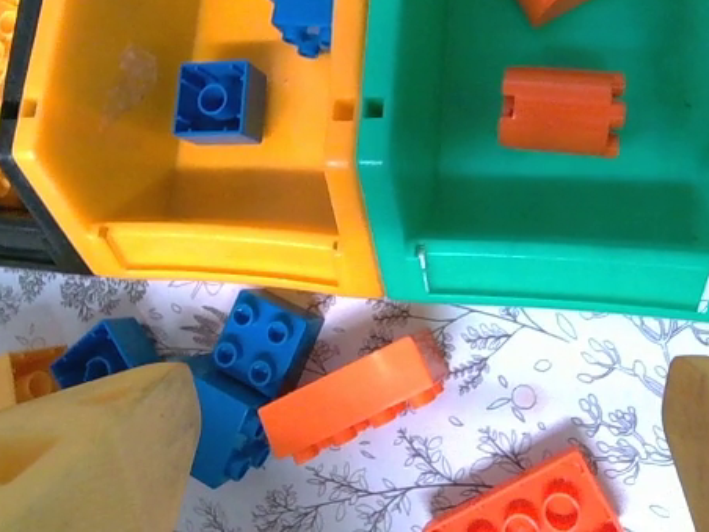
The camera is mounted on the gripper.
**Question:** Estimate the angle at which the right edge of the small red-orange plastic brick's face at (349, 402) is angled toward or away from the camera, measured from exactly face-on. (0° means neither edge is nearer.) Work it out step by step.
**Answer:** Normal (right, down, forward): x=-0.31, y=0.01, z=-0.95
Result: toward the camera by 19 degrees

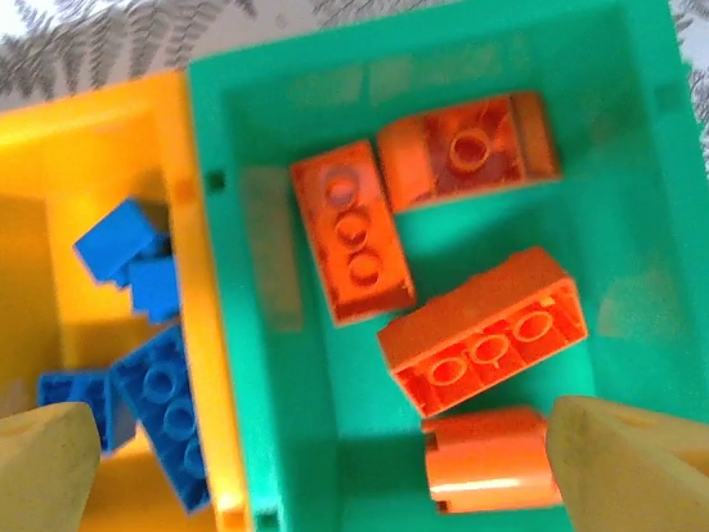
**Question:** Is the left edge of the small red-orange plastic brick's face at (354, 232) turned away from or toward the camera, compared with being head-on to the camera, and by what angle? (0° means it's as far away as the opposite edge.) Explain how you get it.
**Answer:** Normal (right, down, forward): x=-0.10, y=0.07, z=-0.99
Result: away from the camera by 6 degrees

